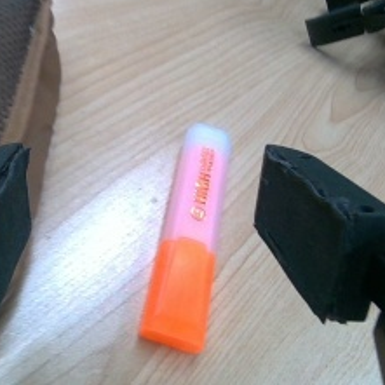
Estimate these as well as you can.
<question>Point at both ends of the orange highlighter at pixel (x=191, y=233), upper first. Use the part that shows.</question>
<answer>(x=209, y=125) and (x=172, y=347)</answer>
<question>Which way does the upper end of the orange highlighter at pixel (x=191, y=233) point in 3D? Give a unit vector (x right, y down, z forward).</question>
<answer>x=0.14, y=-0.75, z=0.65</answer>
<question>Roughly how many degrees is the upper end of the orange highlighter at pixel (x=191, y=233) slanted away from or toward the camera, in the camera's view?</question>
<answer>away from the camera by 38 degrees</answer>
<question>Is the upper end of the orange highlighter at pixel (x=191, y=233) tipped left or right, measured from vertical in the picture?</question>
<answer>right</answer>
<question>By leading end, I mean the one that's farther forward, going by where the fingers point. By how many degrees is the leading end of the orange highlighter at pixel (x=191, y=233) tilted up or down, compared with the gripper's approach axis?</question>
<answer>up by 31 degrees</answer>
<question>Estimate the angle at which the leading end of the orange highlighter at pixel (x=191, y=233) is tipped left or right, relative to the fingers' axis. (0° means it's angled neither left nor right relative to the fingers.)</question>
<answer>right by 17 degrees</answer>
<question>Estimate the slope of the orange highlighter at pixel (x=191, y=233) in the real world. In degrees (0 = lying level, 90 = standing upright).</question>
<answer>0 degrees</answer>
